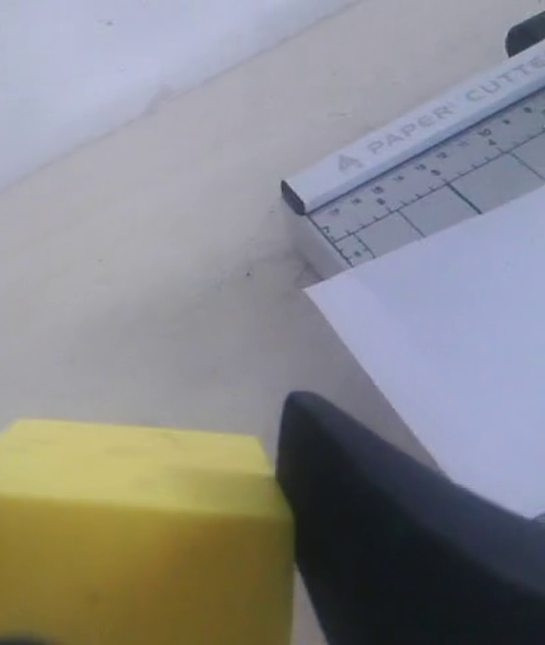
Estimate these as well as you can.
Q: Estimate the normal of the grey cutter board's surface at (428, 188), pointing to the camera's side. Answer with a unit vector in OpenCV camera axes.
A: [-0.10, -0.47, -0.87]
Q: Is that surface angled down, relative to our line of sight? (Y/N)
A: N
